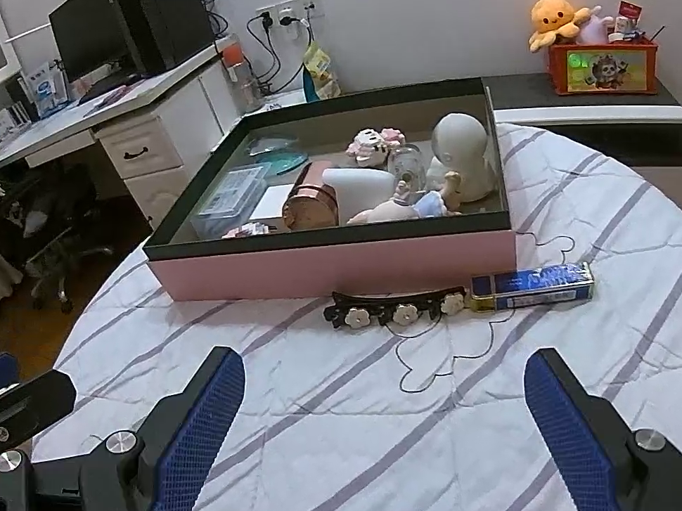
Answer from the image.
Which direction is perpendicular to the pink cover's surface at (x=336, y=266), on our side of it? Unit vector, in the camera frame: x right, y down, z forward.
(-0.21, 0.66, -0.72)

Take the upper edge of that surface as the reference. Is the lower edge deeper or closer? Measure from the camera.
Deeper

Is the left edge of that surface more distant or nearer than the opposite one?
More distant

